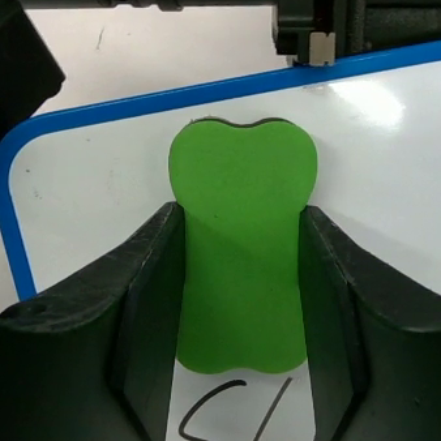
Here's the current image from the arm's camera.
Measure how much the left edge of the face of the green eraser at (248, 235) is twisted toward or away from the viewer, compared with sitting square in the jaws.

Toward the viewer by 1°

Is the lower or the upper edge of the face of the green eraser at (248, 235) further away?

The lower edge

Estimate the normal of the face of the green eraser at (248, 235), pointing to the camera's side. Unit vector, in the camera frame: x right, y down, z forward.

[-0.03, 0.18, -0.98]

